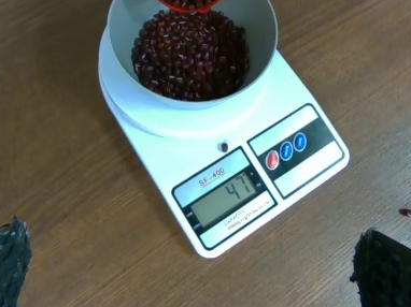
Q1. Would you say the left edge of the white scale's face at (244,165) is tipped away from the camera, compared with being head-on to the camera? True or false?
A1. False.

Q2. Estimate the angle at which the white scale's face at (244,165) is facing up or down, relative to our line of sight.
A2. Up by 6 degrees.

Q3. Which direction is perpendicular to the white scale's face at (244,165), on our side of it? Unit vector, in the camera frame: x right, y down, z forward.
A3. (0.14, -0.14, -0.98)

